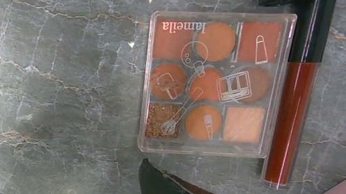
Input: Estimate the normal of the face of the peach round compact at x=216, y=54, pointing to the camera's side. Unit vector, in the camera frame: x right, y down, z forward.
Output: x=0.32, y=0.21, z=-0.92
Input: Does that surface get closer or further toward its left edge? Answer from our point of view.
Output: closer
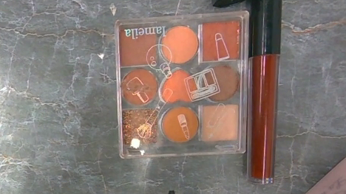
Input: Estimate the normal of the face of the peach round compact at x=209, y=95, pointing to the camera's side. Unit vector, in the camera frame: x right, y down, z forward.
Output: x=0.24, y=0.02, z=-0.97
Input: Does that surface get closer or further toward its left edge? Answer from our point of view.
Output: closer
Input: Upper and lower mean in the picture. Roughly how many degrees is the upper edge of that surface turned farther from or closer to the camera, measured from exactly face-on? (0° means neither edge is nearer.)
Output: closer to the camera by 1 degree
